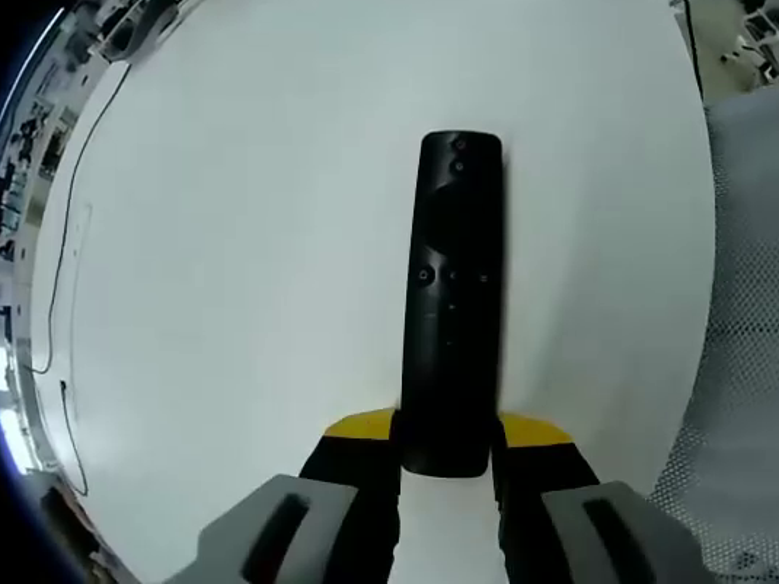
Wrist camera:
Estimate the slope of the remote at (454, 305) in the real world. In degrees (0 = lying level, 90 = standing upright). 2°
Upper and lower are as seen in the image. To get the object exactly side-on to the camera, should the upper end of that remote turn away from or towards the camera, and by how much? turn it 1° towards the camera
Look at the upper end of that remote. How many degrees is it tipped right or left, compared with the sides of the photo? 2° right
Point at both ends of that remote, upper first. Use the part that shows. (460, 131) and (447, 477)
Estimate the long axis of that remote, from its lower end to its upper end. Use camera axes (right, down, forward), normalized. [0.06, -1.00, 0.04]
